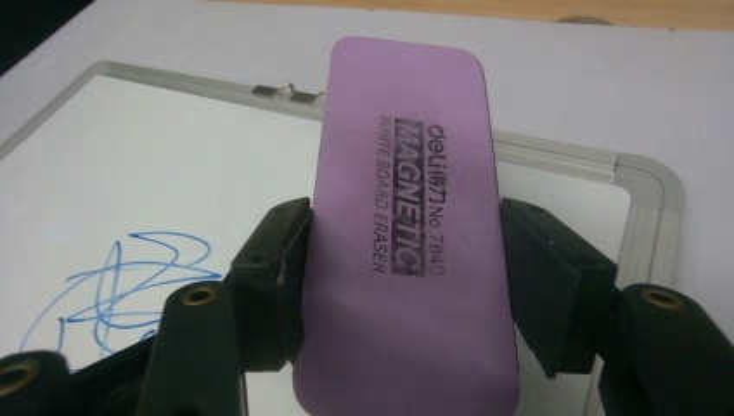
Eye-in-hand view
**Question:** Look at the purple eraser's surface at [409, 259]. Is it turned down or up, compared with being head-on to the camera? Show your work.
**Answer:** Normal (right, down, forward): [0.07, -0.29, -0.96]
Result: up

